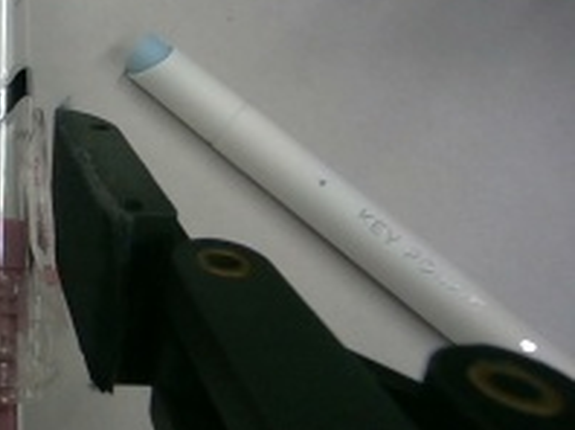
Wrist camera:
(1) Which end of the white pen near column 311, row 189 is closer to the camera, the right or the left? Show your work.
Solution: Ends: right column 558, row 390; left column 134, row 43
Axis, left to right (right, down, forward): [0.72, 0.67, 0.16]
Result: The left end.
